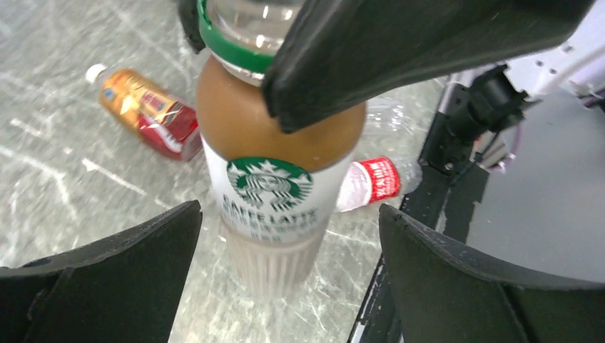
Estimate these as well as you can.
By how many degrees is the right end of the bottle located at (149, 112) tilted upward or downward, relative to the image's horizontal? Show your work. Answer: Ends: right (198, 151); left (91, 66)
Result: Down by 38°
